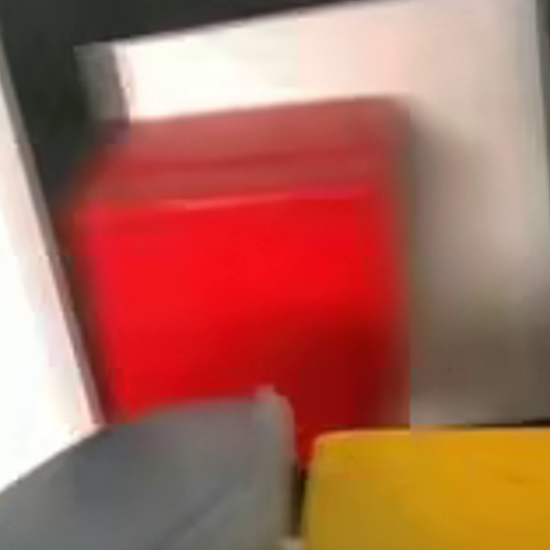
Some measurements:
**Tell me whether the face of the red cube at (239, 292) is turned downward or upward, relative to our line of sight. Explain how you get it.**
Normal (right, down, forward): x=-0.06, y=0.36, z=-0.93
Result: Down

